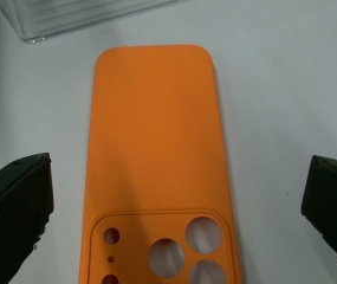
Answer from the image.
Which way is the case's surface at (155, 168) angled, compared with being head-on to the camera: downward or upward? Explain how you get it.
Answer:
Normal (right, down, forward): x=0.05, y=-0.40, z=-0.91
Result: up
